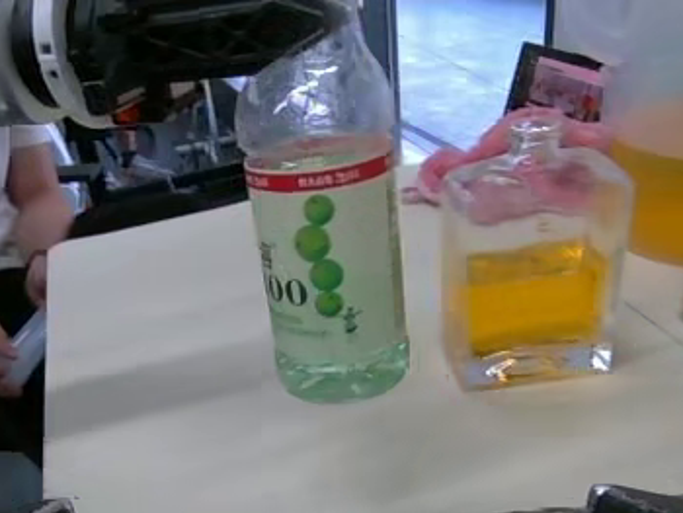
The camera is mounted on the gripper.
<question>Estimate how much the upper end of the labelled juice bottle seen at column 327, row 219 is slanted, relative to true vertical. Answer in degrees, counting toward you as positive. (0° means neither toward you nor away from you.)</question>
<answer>2</answer>
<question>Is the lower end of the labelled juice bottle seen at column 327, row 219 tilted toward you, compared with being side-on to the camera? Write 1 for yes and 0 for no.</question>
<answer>0</answer>
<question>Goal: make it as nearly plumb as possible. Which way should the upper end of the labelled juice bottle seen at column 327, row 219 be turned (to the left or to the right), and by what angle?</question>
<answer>turn it right by 2 deg</answer>
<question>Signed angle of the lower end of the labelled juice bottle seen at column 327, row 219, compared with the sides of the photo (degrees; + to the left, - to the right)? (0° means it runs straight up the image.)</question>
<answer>-7</answer>
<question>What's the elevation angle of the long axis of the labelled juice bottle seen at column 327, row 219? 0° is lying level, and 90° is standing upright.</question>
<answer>87 deg</answer>
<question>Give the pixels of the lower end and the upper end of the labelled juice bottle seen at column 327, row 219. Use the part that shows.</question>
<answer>column 349, row 400 and column 303, row 13</answer>
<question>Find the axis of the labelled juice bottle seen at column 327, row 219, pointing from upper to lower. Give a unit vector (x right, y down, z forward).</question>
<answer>x=0.11, y=0.90, z=0.43</answer>
